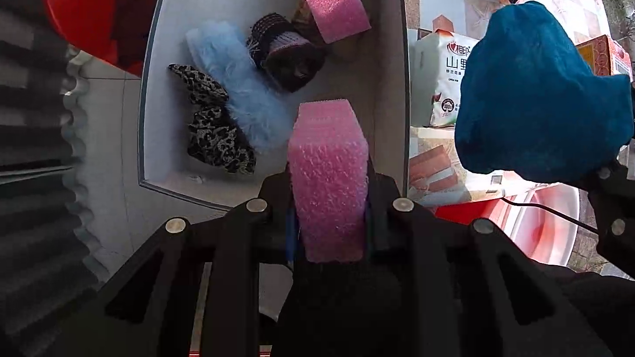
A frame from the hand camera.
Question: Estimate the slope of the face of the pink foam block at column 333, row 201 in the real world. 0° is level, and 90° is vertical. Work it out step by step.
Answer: Normal (right, down, forward): [0.00, 0.45, -0.89]
Up: [0.03, 0.20, -0.98]
Result: 16°.

